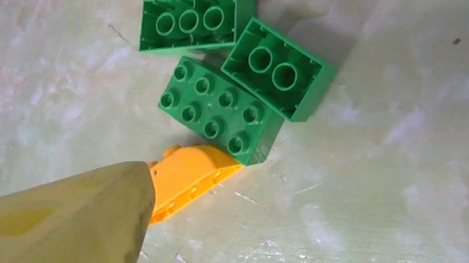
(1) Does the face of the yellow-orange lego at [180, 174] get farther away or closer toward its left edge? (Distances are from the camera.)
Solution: Farther away
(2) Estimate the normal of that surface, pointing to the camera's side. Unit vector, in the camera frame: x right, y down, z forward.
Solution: [-0.51, 0.01, -0.86]
